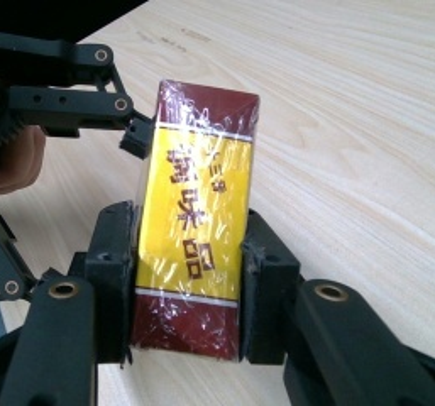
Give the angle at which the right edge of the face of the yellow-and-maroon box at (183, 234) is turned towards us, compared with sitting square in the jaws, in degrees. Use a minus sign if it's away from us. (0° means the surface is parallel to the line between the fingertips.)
3
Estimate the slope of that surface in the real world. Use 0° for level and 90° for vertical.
33°.
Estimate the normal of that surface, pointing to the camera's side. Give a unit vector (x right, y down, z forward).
(0.16, -0.19, -0.97)
